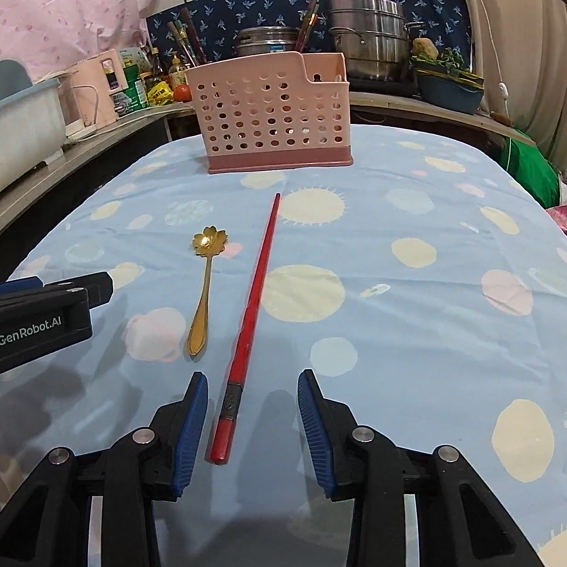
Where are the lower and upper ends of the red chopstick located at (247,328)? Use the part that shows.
(217,464) and (278,193)
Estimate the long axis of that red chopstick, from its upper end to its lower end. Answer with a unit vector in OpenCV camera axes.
x=-0.09, y=0.68, z=-0.73
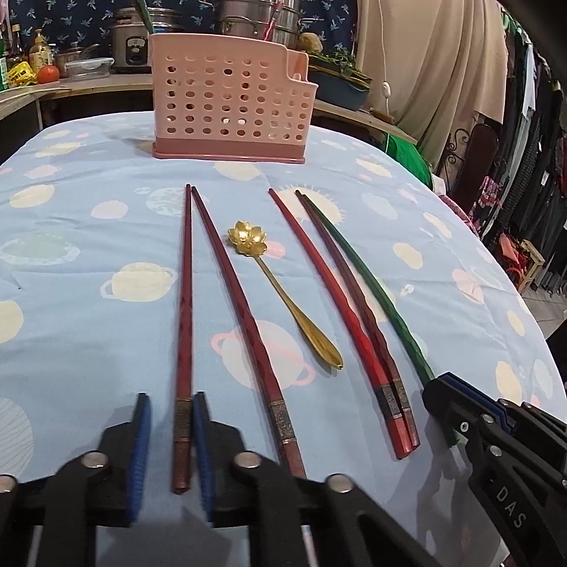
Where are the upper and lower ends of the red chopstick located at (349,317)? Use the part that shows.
(268,189) and (405,456)
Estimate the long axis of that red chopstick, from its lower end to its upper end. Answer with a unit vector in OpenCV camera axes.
x=-0.33, y=-0.70, z=0.64
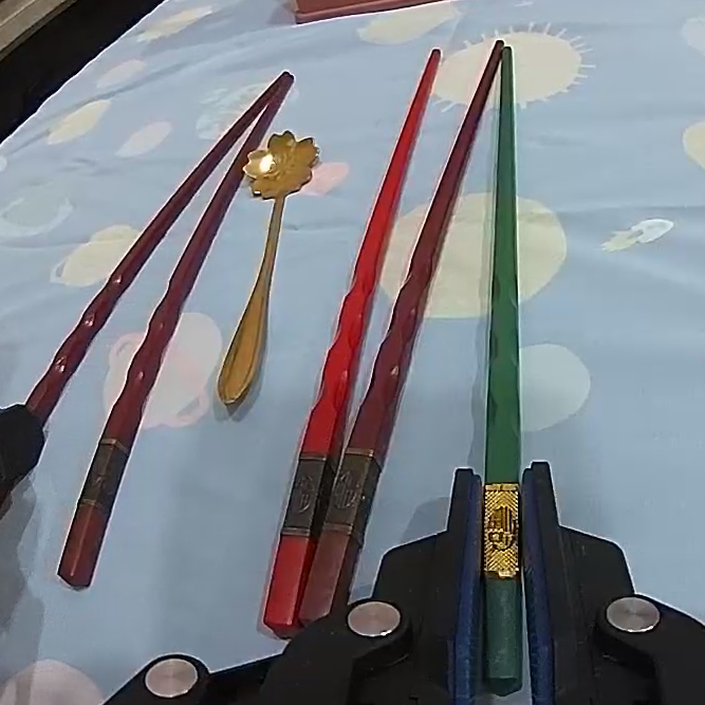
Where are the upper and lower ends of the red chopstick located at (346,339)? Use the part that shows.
(437,49) and (278,635)
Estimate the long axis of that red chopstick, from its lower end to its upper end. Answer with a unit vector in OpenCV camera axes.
x=0.20, y=-0.77, z=0.60
